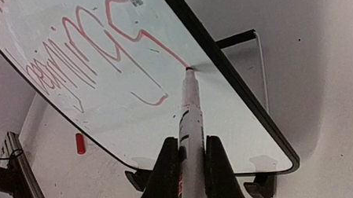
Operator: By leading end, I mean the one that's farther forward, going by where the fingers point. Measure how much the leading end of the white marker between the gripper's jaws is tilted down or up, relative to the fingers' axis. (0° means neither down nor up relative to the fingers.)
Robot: Down by 12 degrees
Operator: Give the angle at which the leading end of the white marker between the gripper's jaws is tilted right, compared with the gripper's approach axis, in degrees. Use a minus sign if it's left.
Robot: -1
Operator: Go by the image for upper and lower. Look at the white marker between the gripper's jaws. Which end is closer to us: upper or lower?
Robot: Lower
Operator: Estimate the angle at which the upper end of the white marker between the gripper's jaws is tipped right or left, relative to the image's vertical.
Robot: Left by 1 degree
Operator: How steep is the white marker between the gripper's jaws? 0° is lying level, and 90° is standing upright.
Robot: 28 degrees
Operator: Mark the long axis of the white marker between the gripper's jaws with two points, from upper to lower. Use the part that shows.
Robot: (x=190, y=67) and (x=192, y=197)
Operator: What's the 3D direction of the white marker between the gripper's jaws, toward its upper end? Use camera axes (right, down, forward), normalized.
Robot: x=0.04, y=-0.54, z=0.84
